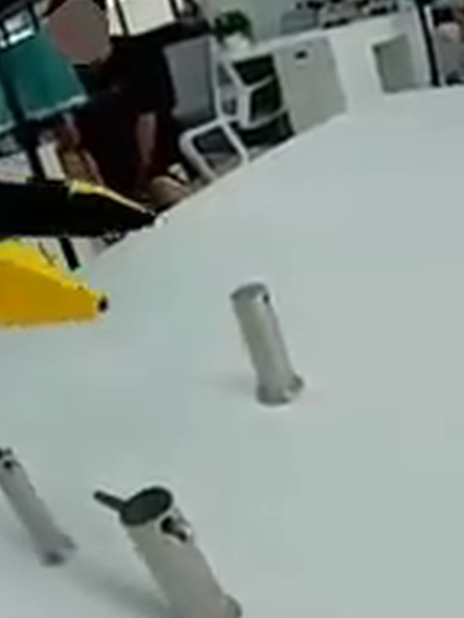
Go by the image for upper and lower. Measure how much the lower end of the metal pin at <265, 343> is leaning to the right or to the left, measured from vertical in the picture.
19 deg right

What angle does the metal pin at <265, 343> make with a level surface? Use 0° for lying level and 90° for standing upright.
89 deg

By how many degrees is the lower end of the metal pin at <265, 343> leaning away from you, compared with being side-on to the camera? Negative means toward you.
26

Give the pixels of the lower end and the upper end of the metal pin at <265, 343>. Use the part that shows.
<286, 402> and <245, 285>

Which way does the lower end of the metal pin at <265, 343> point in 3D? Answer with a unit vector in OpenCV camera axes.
[0.32, 0.87, 0.38]

